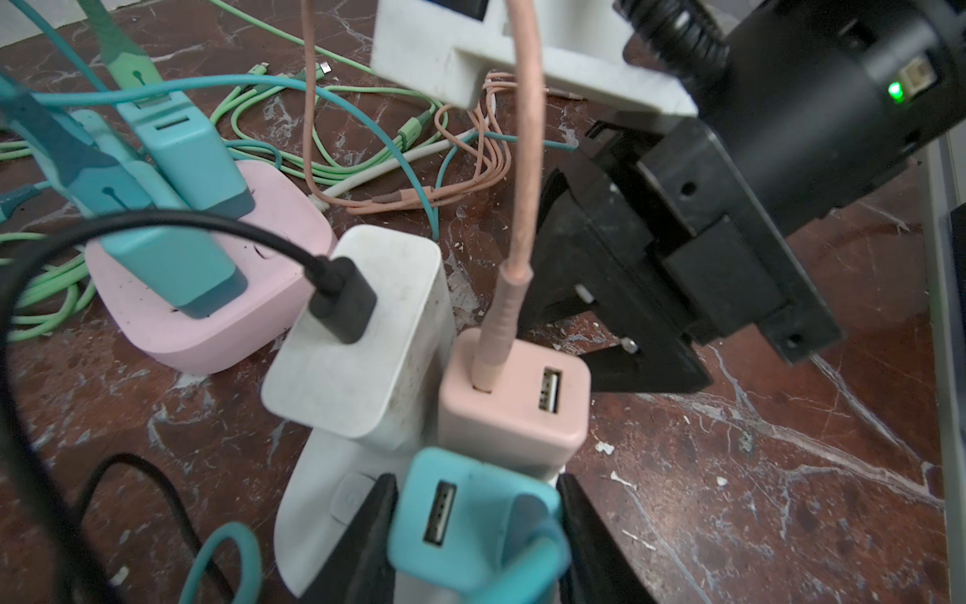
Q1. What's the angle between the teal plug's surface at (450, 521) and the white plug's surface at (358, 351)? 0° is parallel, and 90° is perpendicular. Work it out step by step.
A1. Normal (right, down, forward): [0.01, -0.45, -0.89]
Other normal: [0.05, -0.47, -0.88]
Result: 2°.

